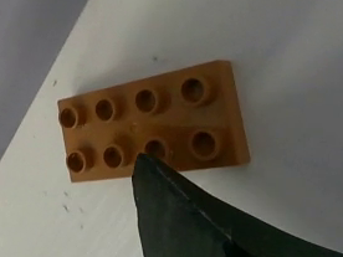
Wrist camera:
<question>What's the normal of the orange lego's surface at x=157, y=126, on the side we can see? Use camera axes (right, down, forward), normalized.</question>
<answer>[-0.46, 0.13, -0.88]</answer>
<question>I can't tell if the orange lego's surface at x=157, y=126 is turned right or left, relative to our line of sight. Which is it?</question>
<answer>left</answer>
